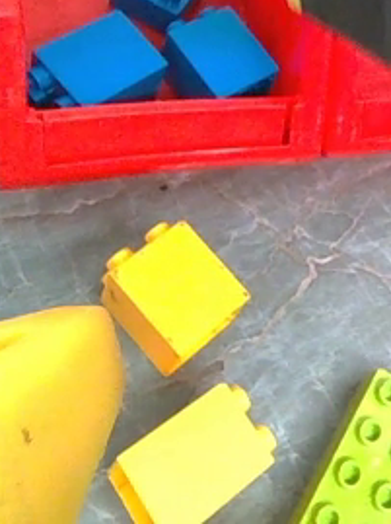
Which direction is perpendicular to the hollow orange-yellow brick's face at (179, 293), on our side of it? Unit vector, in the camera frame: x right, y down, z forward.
[0.15, -0.33, -0.93]
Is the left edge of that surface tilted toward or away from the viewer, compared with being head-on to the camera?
Toward
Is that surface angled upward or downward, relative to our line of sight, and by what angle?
Up by 17°
